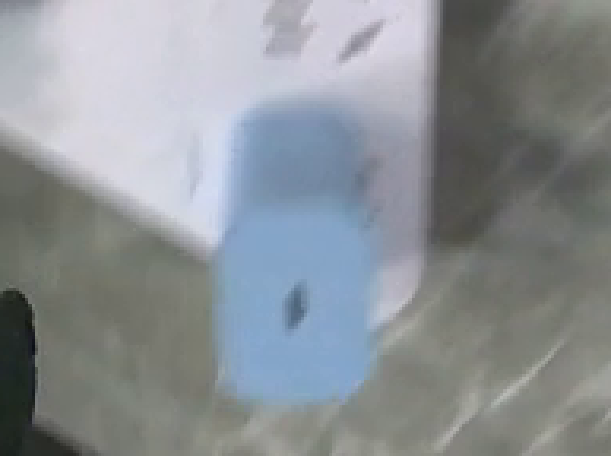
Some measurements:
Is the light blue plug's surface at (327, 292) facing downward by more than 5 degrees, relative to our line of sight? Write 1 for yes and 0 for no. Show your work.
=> Normal (right, down, forward): [-0.11, 0.41, -0.91]
Result: 1
